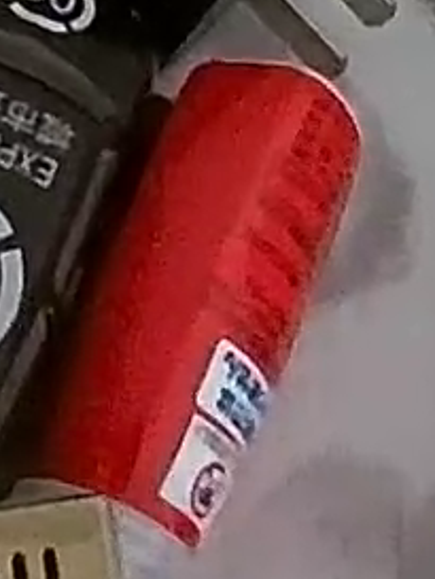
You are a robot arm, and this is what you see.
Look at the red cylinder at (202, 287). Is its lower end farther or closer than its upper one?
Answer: Closer.
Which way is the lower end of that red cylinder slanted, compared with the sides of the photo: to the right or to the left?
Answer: Left.
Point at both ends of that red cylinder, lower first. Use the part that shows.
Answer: (107, 508) and (286, 62)
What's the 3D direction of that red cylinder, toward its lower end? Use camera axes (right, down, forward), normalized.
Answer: [-0.34, 0.84, -0.41]
